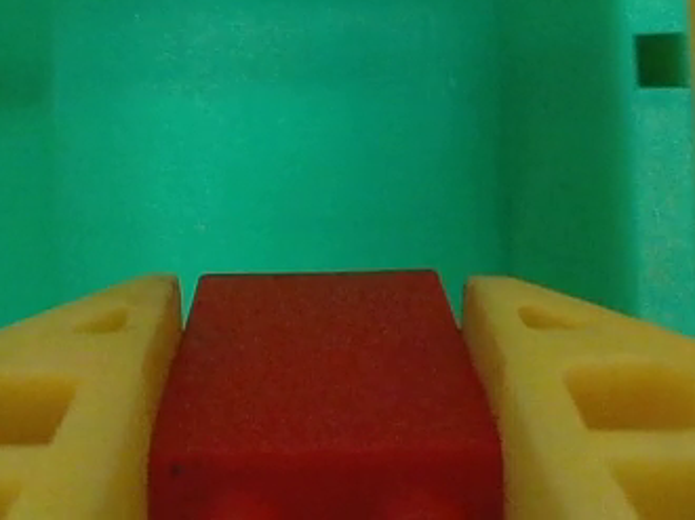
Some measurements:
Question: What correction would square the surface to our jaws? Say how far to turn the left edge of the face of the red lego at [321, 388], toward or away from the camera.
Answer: turn it toward the camera by 1°

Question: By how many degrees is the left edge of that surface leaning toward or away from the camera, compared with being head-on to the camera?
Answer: away by 3°

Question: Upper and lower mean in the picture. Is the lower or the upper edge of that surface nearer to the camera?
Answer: lower

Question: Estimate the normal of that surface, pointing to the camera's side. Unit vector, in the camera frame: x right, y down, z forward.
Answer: x=-0.02, y=-0.92, z=-0.40

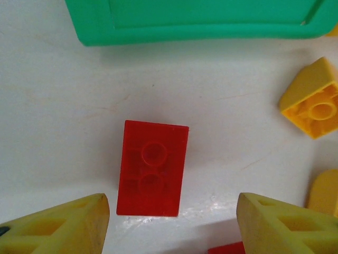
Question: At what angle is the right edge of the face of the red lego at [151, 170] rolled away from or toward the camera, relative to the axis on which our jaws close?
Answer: away by 11°

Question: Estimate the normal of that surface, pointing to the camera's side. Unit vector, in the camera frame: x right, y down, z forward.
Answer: x=0.17, y=0.08, z=-0.98

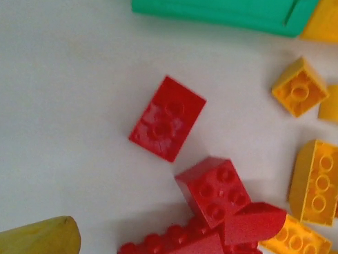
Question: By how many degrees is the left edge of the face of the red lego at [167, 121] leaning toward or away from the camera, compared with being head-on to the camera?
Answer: toward by 7°

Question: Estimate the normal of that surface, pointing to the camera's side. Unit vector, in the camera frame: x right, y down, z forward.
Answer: x=0.13, y=-0.03, z=-0.99

